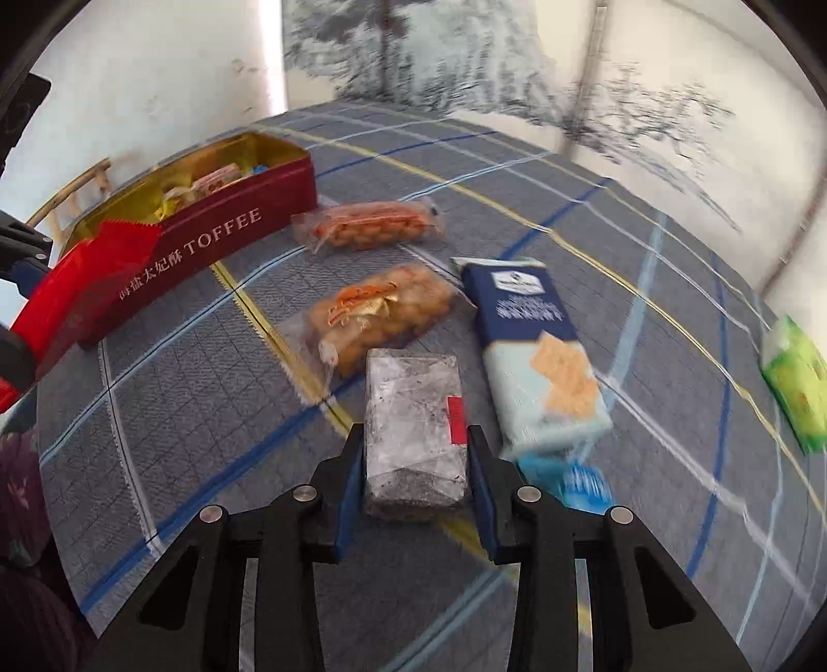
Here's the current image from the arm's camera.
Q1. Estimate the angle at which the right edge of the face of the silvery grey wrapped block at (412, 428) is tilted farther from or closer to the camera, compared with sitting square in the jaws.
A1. 0 deg

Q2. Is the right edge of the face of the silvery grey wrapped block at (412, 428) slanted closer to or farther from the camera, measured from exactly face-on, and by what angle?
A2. 1 deg closer

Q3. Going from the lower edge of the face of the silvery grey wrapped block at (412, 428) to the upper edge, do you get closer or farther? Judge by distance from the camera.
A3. farther

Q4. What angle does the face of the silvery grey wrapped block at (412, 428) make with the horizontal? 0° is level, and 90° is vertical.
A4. 5 deg

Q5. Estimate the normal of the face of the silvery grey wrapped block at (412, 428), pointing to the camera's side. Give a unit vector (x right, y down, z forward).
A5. [-0.01, -0.66, -0.75]

